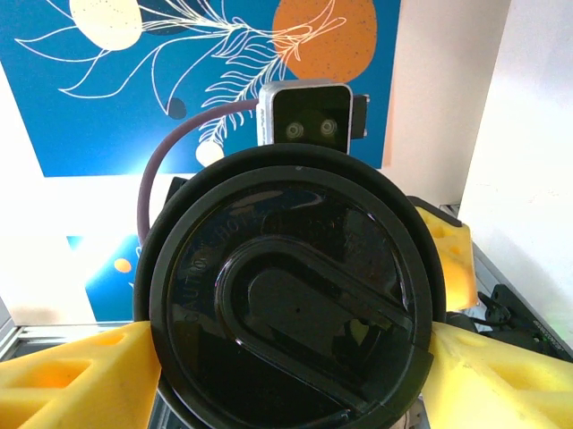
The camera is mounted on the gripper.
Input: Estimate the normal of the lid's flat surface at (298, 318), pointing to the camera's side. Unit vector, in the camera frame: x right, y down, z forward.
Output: x=-0.08, y=-0.05, z=-1.00
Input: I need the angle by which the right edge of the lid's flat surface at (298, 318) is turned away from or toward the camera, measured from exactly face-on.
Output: 3 degrees toward
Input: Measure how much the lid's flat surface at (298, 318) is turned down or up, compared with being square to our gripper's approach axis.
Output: 29 degrees up
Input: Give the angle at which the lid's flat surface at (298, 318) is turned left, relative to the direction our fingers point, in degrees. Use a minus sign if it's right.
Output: 5
